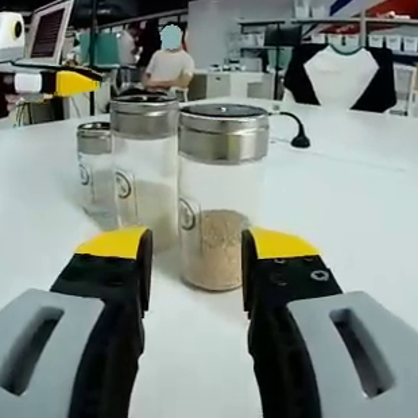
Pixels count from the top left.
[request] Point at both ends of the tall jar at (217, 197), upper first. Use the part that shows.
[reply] (227, 104) and (206, 290)
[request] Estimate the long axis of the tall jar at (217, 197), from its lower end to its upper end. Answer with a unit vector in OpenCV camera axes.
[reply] [0.09, -0.88, -0.47]
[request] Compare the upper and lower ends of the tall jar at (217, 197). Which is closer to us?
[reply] upper
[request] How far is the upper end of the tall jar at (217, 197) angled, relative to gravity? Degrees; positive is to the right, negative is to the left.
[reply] 3
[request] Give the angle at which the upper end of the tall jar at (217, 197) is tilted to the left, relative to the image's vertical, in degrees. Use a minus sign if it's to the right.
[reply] -6
